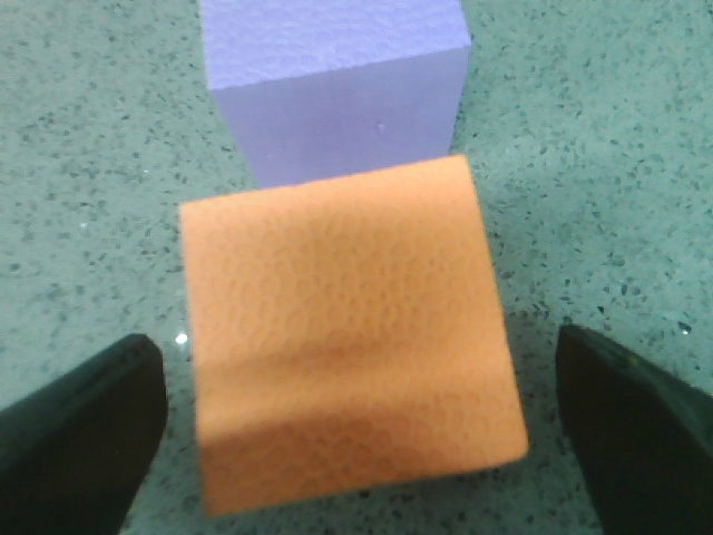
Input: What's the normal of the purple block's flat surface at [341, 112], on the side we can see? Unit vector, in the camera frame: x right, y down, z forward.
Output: (0.15, 0.94, -0.32)
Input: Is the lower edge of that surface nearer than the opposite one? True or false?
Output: false
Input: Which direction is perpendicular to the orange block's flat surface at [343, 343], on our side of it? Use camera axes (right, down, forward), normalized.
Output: (-0.09, -0.32, -0.94)
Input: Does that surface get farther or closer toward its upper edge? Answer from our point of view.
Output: farther
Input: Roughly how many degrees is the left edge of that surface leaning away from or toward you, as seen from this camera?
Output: 7° away from me
